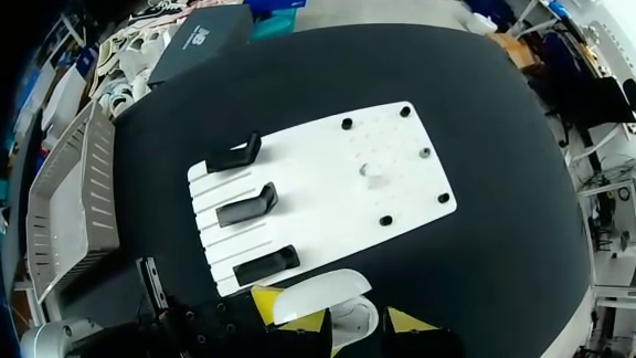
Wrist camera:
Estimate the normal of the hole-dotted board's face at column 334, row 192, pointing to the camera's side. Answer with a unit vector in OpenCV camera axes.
x=0.02, y=-0.28, z=-0.96

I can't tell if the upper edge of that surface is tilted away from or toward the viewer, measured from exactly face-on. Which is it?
away from the viewer

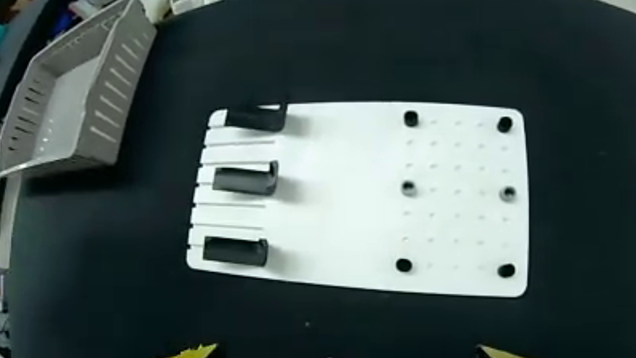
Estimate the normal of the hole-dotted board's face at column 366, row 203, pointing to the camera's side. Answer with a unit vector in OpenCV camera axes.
x=-0.28, y=-0.27, z=-0.92

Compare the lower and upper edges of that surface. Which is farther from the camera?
the upper edge

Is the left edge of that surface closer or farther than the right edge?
farther

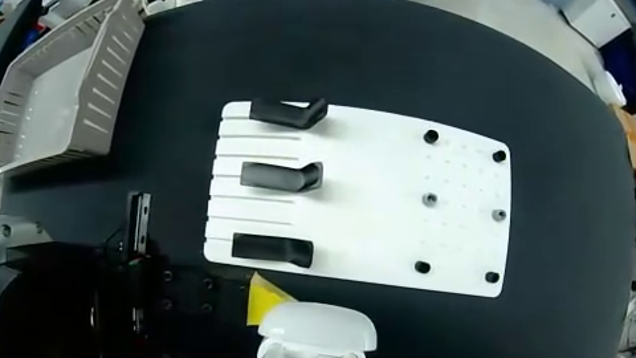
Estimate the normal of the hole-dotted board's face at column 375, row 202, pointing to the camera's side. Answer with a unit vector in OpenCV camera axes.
x=-0.03, y=-0.20, z=-0.98

